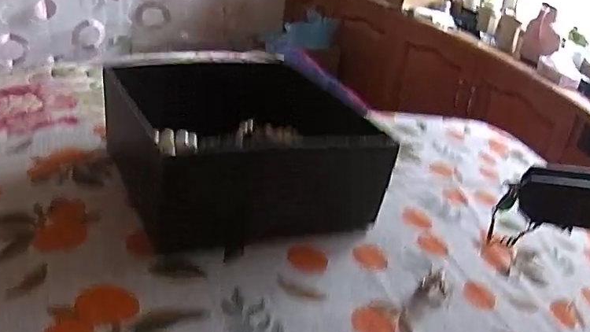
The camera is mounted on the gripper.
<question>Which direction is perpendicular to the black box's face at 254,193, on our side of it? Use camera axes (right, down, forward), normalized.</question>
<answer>[0.46, 0.50, -0.73]</answer>
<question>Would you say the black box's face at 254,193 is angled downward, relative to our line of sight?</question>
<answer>Yes.</answer>
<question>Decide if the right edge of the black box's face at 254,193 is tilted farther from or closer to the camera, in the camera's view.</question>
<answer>Farther from the camera.</answer>
